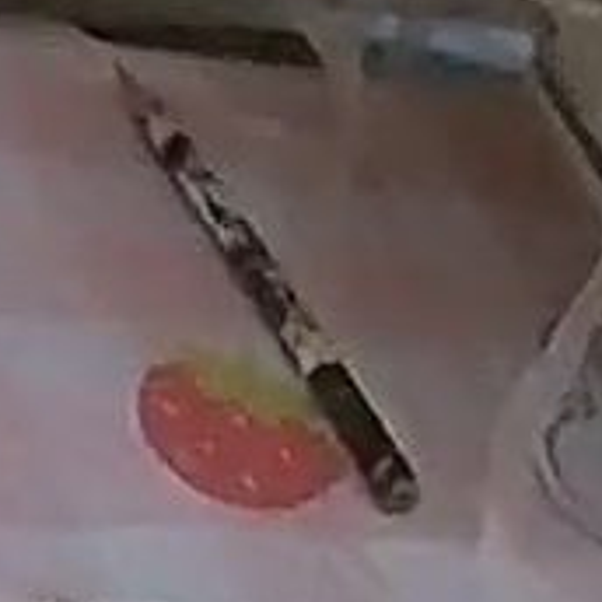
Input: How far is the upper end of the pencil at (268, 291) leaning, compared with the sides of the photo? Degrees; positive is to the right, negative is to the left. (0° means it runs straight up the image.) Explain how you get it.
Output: Ends: upper (117, 75); lower (411, 512)
Result: -34
